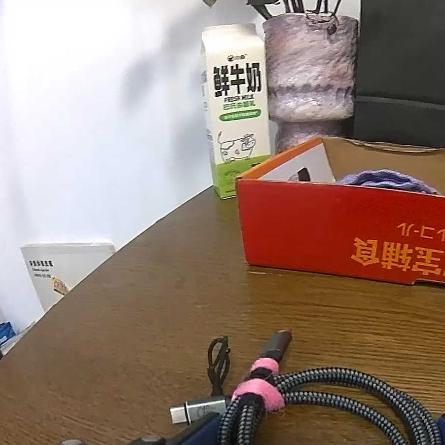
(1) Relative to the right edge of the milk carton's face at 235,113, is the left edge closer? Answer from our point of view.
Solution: yes
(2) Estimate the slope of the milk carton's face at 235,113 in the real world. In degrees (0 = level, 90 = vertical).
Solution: 89 degrees
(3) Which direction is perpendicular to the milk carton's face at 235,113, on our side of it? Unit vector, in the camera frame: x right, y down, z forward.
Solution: (0.16, 0.30, -0.94)
